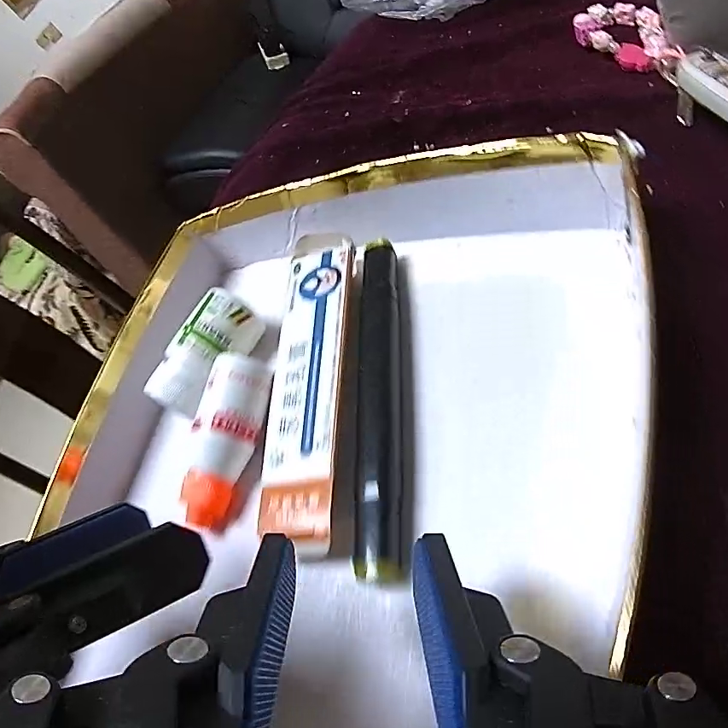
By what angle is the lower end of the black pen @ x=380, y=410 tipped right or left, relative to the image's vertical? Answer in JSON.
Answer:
{"direction": "none", "degrees": 0}
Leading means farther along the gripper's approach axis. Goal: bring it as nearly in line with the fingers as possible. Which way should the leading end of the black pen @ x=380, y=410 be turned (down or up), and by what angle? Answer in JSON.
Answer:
{"turn": "down", "degrees": 49}
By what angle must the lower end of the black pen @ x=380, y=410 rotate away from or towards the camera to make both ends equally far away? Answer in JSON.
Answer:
{"turn": "away", "degrees": 31}
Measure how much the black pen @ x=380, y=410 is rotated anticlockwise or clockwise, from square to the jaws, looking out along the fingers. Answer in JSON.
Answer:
{"direction": "clockwise", "degrees": 2}
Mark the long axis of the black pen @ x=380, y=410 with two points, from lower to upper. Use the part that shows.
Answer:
x=379, y=581 and x=379, y=240
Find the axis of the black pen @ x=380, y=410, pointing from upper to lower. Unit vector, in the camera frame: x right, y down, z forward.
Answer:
x=-0.01, y=0.84, z=-0.54
